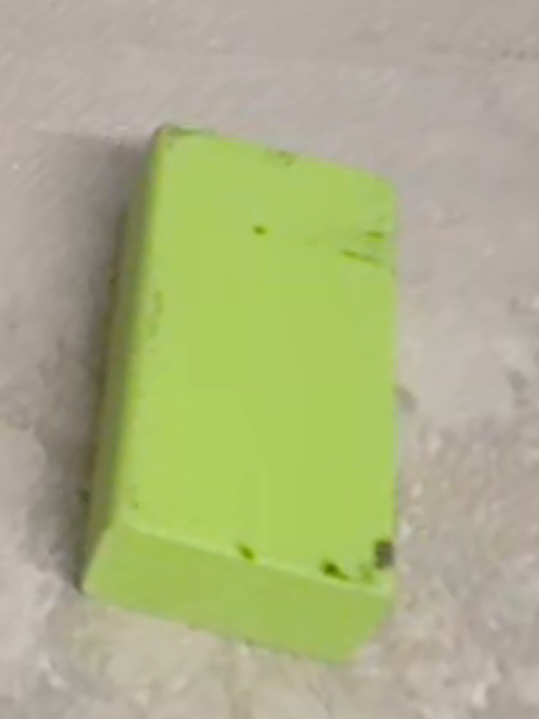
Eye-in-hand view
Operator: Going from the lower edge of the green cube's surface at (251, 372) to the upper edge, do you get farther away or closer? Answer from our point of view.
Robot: Farther away
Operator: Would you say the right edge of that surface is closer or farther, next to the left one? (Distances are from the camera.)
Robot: Farther
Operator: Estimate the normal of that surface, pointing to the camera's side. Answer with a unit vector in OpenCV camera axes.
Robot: x=0.25, y=-0.61, z=-0.75
